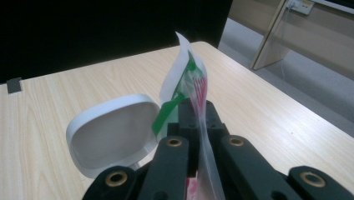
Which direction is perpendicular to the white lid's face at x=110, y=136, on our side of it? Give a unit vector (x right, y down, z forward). (0.56, 0.62, -0.55)
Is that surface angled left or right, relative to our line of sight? Right
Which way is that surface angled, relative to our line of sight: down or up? Down
